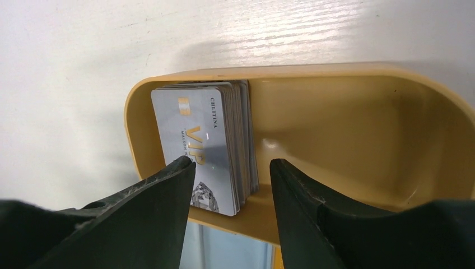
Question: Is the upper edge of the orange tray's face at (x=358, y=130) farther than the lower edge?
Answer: no

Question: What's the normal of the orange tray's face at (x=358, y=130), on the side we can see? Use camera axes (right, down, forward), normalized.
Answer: (-0.46, 0.34, -0.82)

